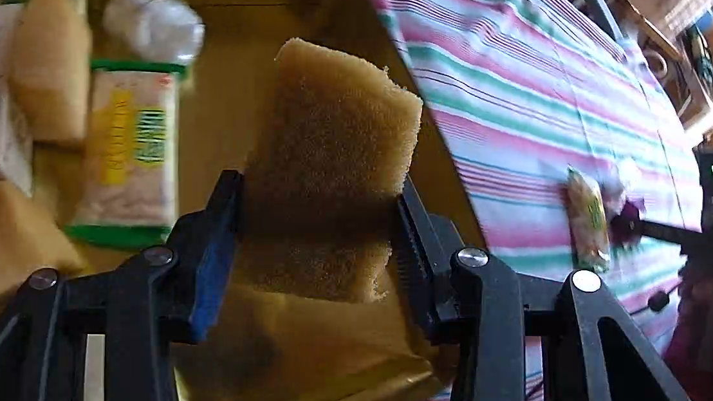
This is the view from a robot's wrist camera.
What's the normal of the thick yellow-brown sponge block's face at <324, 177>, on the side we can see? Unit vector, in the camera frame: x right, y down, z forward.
(0.12, 0.24, -0.96)
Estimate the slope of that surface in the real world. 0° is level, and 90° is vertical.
38 deg.
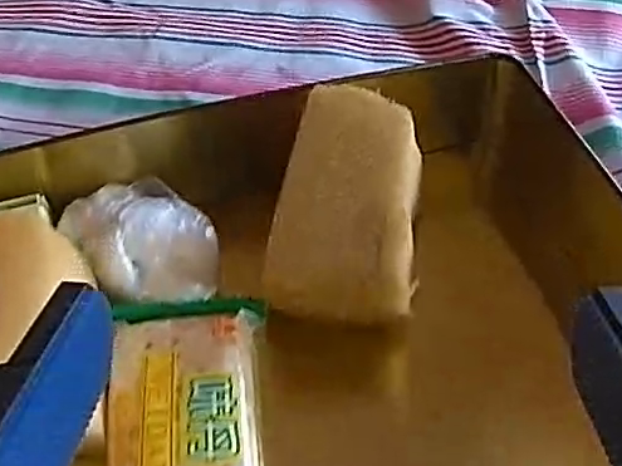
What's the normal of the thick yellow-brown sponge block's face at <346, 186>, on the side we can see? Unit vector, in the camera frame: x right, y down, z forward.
(-0.07, -0.40, -0.92)
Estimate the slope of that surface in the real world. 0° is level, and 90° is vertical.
15 deg.
